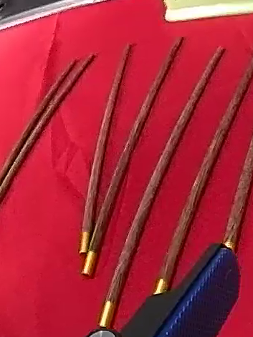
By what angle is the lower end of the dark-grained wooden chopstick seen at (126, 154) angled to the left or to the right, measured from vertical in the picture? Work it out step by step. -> Ends: lower (86, 276); upper (180, 37)
Result: 21 degrees left
